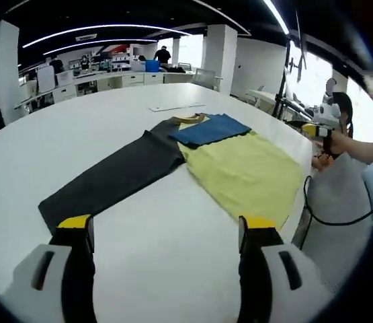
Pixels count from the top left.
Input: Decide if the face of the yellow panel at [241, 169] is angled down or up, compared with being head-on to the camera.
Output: up
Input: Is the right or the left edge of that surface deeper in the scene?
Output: the right edge
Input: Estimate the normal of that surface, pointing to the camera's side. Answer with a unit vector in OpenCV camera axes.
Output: (0.16, -0.75, -0.64)
